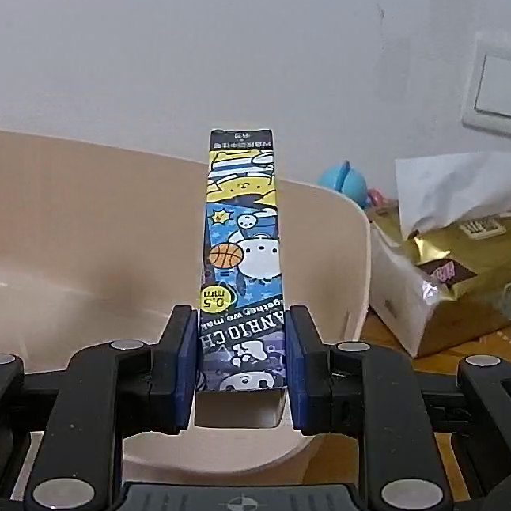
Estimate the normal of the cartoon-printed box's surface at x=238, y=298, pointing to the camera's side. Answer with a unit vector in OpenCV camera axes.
x=-0.03, y=-0.73, z=-0.68
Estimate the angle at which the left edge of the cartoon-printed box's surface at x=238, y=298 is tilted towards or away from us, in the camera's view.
4 degrees away
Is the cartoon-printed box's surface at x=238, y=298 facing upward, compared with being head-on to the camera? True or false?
true
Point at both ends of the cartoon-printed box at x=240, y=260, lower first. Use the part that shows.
x=238, y=391 and x=243, y=129
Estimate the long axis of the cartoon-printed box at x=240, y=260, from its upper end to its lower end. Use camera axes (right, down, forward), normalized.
x=0.01, y=0.69, z=-0.72
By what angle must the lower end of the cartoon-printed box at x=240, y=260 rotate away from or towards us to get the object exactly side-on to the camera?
turn it 49 degrees away from us
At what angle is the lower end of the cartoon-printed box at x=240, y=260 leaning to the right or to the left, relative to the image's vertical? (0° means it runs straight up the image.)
1 degree left
